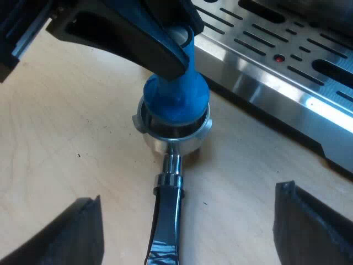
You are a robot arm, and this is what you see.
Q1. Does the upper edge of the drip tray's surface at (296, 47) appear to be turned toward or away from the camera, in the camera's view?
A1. away from the camera

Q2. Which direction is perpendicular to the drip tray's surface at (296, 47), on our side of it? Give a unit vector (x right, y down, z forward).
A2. (-0.02, -0.58, -0.81)

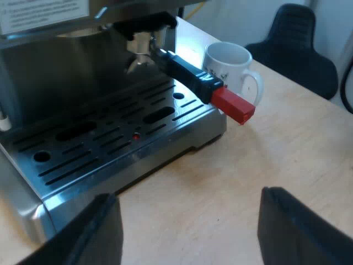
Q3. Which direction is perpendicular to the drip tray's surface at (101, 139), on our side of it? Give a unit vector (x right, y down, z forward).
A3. (0.13, -0.74, -0.65)

